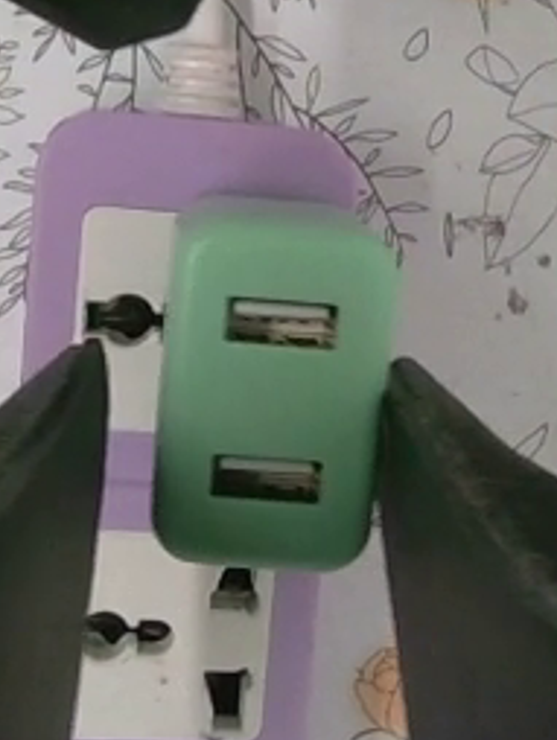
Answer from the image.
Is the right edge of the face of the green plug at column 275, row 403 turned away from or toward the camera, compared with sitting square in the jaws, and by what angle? Away by 1 degree
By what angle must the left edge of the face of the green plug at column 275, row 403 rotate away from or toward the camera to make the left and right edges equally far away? Turn it away from the camera by 2 degrees
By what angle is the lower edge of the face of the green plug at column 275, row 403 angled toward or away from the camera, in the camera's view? Away by 14 degrees
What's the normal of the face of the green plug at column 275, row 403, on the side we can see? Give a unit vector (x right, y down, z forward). [0.04, 0.21, -0.98]
